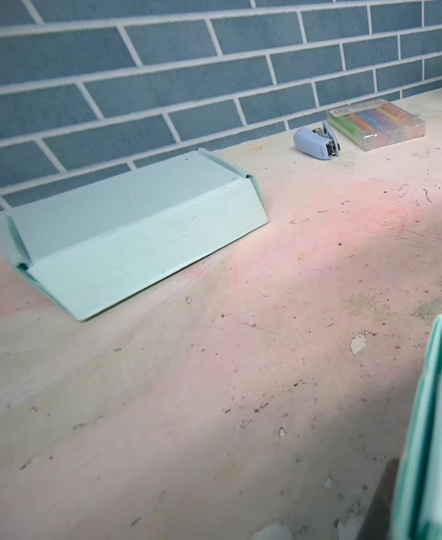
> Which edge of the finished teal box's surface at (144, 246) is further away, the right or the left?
right
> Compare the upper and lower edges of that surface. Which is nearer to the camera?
upper
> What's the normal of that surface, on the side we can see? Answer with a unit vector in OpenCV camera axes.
x=0.31, y=0.19, z=-0.93
